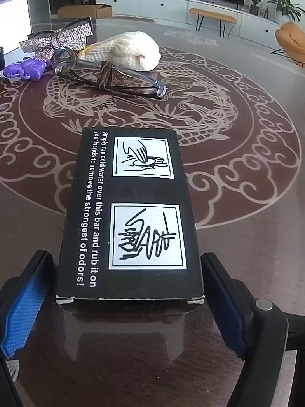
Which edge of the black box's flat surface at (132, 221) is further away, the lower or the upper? Upper.
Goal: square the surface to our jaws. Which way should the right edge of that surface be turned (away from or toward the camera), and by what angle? 0°.
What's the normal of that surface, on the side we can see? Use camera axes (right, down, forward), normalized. [0.10, -0.55, -0.83]
